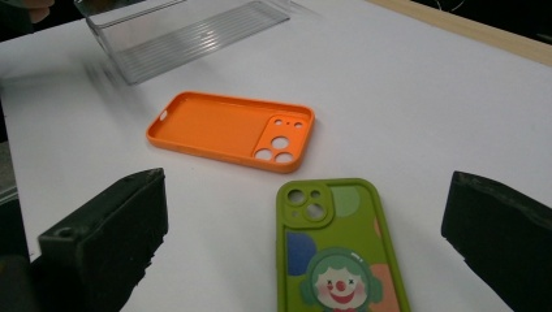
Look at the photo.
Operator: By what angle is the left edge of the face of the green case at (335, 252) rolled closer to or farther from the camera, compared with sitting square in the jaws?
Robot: farther from the camera by 4°
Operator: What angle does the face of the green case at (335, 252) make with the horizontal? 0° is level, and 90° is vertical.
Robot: 1°
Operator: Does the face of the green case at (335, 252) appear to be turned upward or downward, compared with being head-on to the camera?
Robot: upward
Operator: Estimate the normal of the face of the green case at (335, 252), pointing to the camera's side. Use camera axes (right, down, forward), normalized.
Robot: x=-0.06, y=-0.64, z=-0.76
